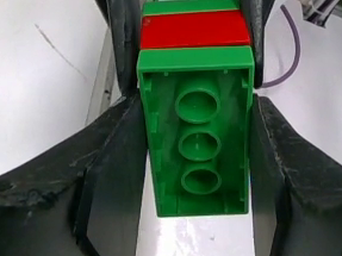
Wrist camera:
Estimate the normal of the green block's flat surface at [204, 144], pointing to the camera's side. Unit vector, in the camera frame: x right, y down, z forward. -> [-0.09, 0.59, -0.80]
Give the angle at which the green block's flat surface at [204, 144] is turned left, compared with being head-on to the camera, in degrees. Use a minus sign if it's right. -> 2
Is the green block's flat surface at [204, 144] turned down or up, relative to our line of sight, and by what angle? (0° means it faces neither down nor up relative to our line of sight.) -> 38° down
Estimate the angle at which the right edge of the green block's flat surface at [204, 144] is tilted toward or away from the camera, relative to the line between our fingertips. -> 0°
